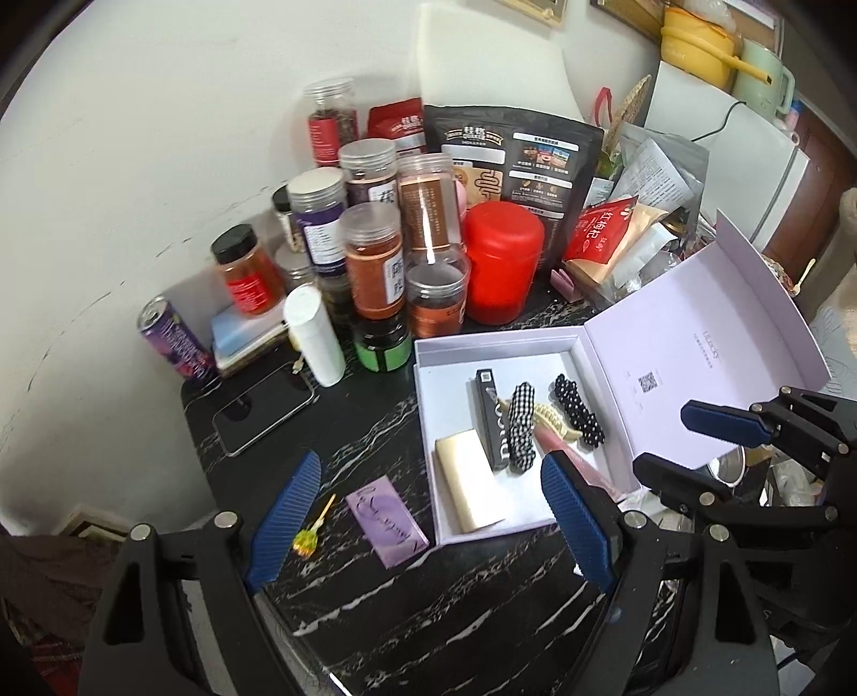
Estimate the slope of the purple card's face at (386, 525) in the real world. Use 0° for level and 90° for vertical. 0°.
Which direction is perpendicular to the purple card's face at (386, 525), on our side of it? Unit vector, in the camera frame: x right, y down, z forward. [0.01, -0.57, -0.82]
